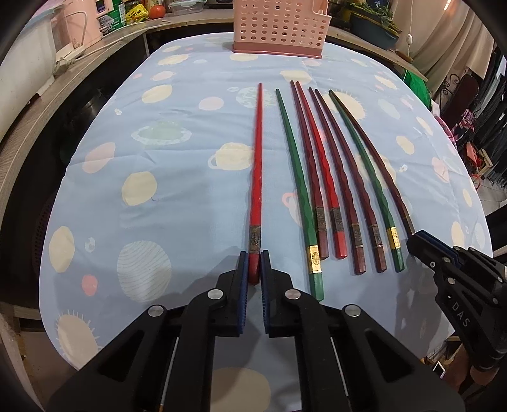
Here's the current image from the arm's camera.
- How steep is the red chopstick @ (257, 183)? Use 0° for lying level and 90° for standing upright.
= 0°
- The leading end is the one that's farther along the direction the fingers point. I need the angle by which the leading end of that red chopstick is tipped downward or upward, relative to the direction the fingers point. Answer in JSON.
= {"direction": "up", "degrees": 49}
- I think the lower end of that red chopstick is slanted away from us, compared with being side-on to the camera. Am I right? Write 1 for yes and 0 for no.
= 0
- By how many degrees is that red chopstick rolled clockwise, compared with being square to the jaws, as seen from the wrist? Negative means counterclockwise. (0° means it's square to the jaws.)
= 3
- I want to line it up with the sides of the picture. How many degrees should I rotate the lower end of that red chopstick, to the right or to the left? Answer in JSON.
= {"turn": "right", "degrees": 2}
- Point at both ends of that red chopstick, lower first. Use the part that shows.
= (253, 284) and (260, 83)
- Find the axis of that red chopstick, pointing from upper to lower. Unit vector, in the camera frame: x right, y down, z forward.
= x=-0.04, y=0.90, z=-0.44
